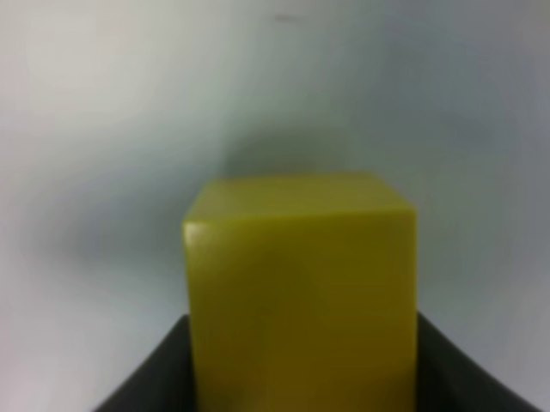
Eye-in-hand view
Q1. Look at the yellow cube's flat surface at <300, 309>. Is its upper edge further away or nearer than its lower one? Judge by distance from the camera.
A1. nearer

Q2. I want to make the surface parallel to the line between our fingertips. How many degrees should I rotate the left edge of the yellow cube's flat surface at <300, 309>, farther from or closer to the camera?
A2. 0°

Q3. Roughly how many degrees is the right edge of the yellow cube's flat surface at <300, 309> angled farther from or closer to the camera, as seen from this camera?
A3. 5° farther

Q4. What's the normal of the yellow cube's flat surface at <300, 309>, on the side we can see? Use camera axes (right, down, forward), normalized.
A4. (0.03, 0.28, -0.96)

